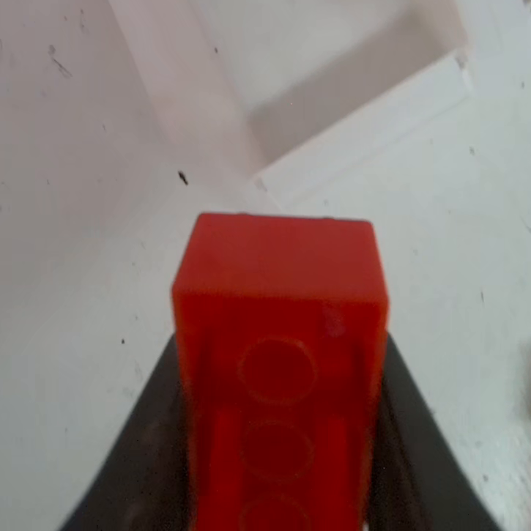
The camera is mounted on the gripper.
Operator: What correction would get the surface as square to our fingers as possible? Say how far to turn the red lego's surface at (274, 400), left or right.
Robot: turn it right by 3 degrees
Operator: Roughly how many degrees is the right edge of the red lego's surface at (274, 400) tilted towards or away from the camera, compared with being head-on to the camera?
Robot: towards by 3 degrees
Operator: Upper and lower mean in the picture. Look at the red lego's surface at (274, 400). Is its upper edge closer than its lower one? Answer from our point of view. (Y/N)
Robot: Y
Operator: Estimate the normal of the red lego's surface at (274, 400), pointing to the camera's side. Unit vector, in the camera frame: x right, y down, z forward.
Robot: x=-0.06, y=0.53, z=-0.85
